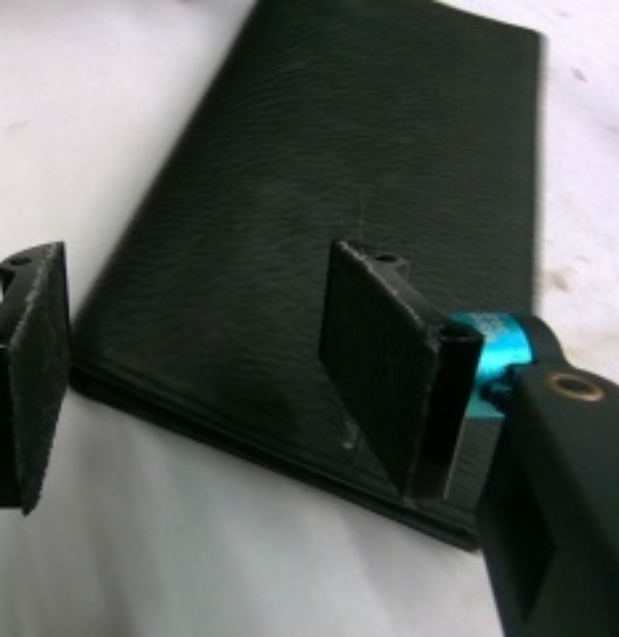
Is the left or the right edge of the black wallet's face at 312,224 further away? Right
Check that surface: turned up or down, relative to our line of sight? Up
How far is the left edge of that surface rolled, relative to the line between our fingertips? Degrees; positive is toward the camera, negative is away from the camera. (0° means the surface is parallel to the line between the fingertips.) 6
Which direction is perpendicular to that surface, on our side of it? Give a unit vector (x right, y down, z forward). x=0.34, y=-0.53, z=-0.78
